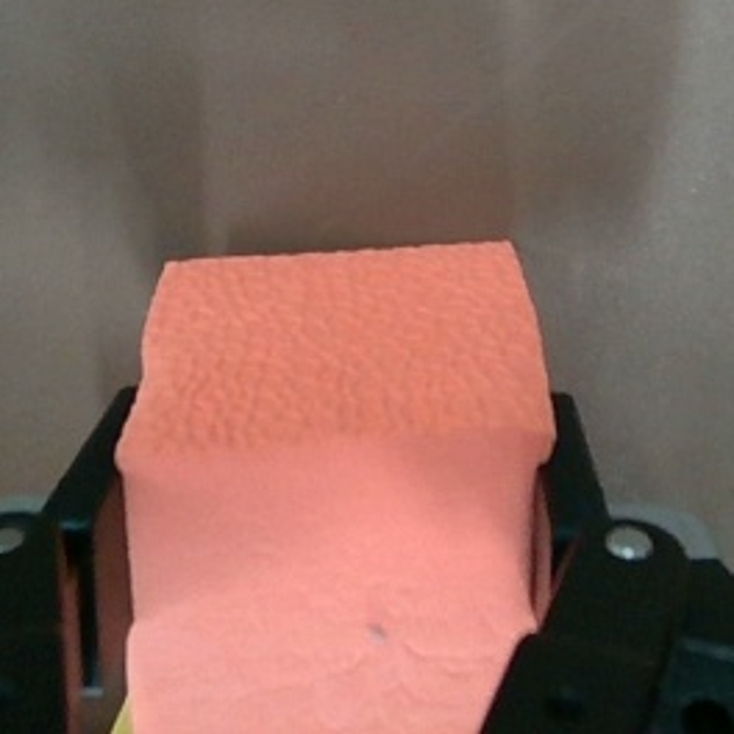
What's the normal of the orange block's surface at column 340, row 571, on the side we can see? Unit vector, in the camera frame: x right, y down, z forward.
[0.01, 0.47, -0.88]
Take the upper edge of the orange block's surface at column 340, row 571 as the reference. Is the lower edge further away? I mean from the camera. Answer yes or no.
Yes.
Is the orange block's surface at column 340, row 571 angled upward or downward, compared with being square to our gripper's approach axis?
Down.
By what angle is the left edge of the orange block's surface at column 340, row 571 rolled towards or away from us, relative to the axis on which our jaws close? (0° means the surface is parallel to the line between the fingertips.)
3° towards.
